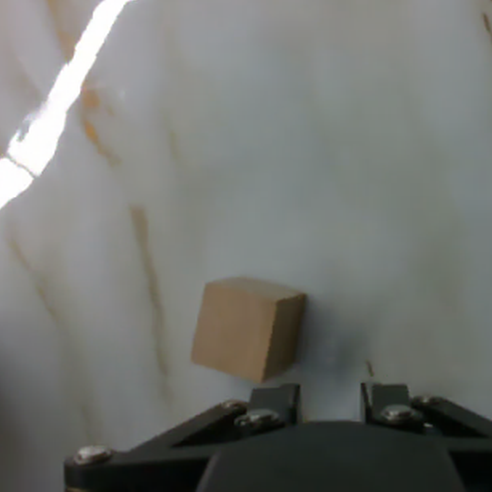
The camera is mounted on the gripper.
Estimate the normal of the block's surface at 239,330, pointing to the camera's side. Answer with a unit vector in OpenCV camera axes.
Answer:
x=-0.45, y=0.01, z=-0.89
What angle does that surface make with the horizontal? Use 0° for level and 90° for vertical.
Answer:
3°.
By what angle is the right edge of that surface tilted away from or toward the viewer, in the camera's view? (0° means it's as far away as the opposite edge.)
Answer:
27° toward the viewer.
